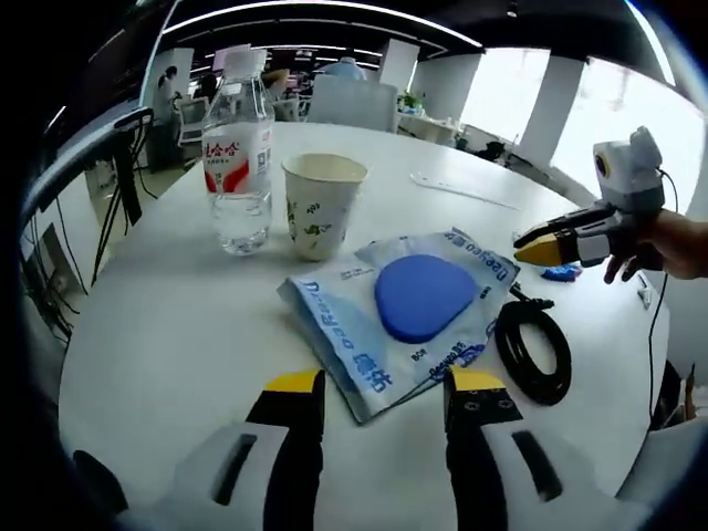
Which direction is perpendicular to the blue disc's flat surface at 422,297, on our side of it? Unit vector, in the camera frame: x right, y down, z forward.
(0.16, -0.72, -0.67)

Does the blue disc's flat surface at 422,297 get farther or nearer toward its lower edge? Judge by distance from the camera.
nearer

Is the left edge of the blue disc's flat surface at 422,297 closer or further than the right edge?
closer

